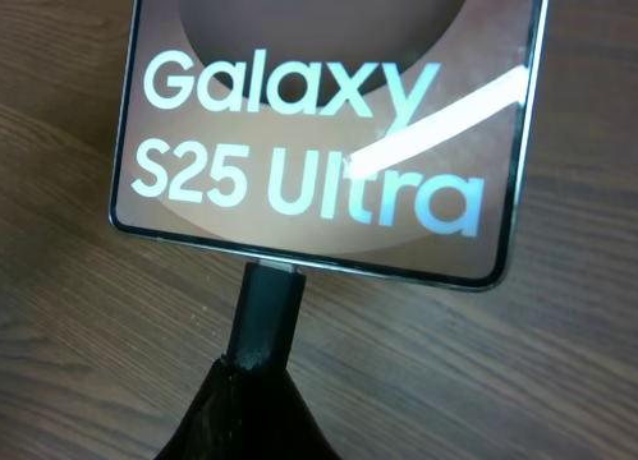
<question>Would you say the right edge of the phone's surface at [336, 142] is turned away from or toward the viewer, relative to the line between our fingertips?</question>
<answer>Toward the viewer</answer>
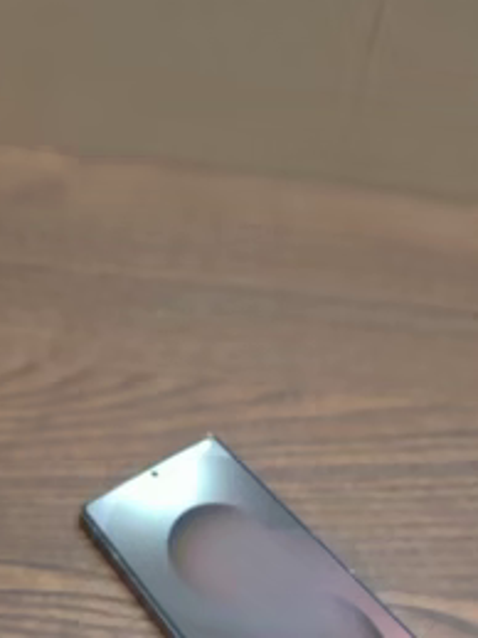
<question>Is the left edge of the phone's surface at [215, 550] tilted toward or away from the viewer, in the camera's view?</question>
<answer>Toward the viewer</answer>
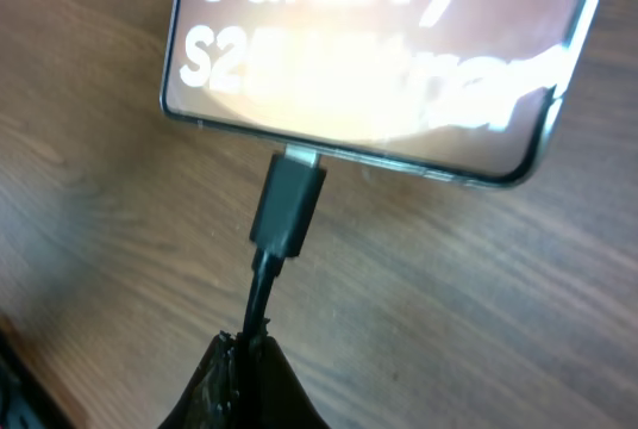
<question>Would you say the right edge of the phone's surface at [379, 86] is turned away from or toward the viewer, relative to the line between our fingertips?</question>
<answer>Toward the viewer</answer>
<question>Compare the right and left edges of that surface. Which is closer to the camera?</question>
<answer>The right edge</answer>
